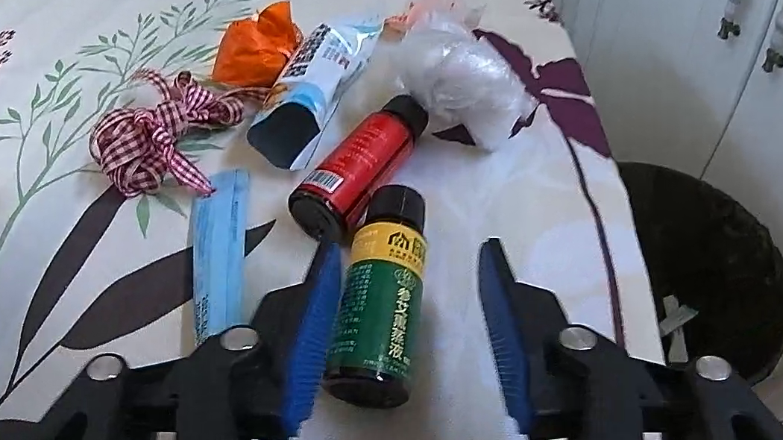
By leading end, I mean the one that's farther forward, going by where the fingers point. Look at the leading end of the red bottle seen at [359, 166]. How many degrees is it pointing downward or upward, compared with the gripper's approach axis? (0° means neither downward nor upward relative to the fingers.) 24° upward
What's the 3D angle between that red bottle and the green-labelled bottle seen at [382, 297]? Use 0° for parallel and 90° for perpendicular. 21°
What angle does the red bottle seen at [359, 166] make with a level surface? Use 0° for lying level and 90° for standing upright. 1°
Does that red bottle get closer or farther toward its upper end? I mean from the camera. farther
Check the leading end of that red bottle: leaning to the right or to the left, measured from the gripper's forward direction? to the right
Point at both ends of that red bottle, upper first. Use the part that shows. [415, 100] and [304, 231]
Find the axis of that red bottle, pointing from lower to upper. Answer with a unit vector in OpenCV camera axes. (0.47, -0.68, 0.57)
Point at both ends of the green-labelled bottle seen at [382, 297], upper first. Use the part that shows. [400, 185] and [363, 407]
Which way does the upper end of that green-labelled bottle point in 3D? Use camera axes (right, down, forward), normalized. (0.13, -0.75, 0.65)
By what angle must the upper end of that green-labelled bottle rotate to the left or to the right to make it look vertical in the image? turn it 9° to the left
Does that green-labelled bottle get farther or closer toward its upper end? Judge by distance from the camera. farther
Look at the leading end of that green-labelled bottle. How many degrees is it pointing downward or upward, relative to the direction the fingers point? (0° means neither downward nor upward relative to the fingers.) 24° upward
